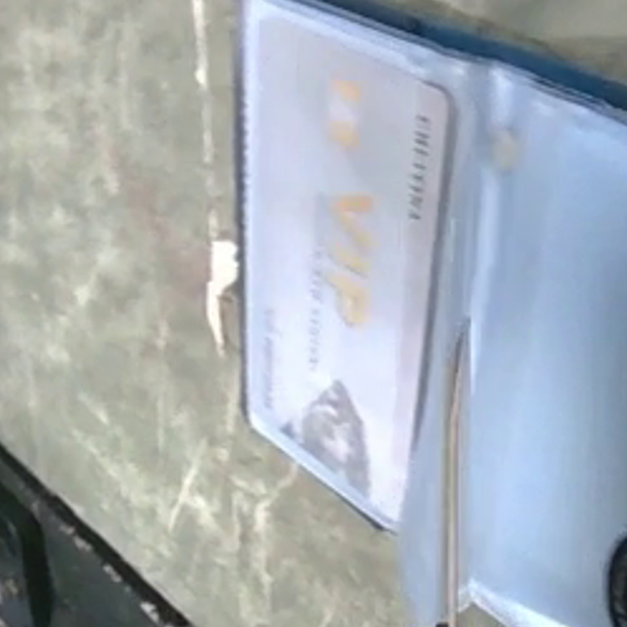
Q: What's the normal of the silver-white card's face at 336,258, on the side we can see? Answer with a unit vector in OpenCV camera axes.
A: [-0.83, 0.19, -0.52]
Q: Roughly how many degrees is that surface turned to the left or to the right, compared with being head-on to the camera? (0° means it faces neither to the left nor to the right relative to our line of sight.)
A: 56° left
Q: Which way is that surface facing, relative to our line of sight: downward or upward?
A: down
